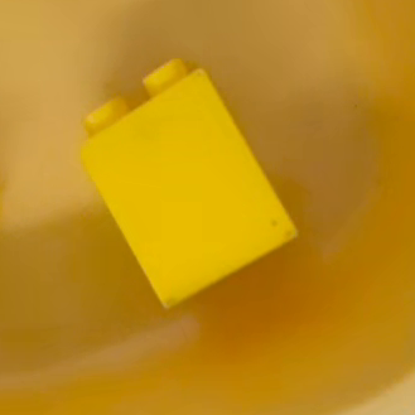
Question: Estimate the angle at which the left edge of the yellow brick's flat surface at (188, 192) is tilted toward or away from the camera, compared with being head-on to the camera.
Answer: Away by 3°

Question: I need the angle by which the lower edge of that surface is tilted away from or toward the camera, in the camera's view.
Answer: Away by 6°

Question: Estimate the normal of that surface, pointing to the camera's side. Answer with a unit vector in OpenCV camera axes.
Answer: (-0.02, 0.12, -0.99)

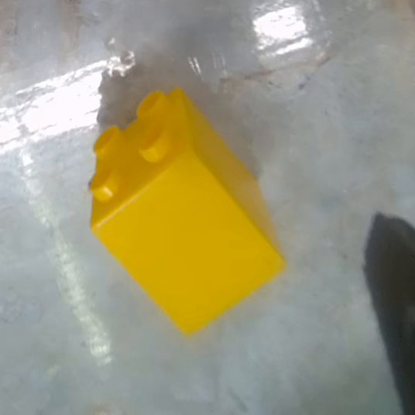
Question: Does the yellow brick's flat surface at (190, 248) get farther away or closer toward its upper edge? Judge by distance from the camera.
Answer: Closer

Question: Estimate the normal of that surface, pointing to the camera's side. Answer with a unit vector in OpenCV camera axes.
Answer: (0.11, 0.60, -0.79)

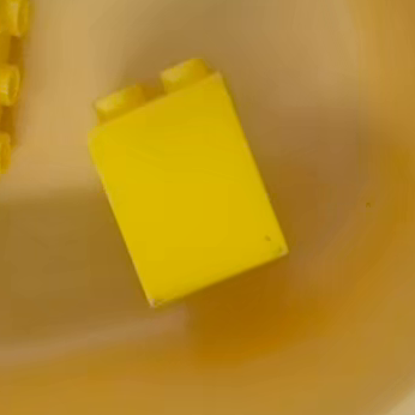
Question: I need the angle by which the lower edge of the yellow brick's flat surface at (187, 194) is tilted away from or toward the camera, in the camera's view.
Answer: Away by 9°

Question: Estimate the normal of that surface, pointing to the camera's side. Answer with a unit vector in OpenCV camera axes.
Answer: (-0.04, 0.17, -0.98)

